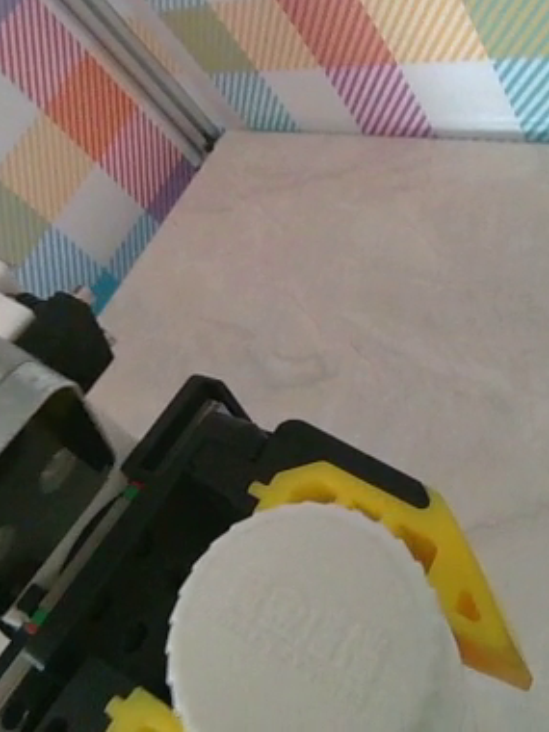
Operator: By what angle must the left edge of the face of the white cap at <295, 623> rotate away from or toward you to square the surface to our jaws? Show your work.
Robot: Normal (right, down, forward): x=-0.21, y=-0.53, z=-0.82
Line between the fingertips: x=1.00, y=-0.01, z=0.02
Result: Turn it 12° toward me.
